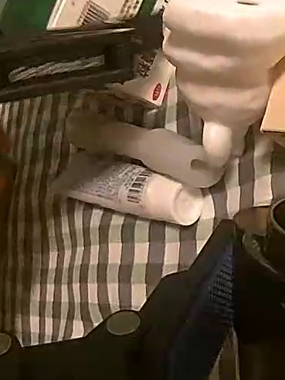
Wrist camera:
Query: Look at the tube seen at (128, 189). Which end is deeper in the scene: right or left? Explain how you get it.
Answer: Ends: right (201, 211); left (56, 163)
Axis, left to right (right, down, forward): (0.56, 0.15, -0.81)
Result: Left.
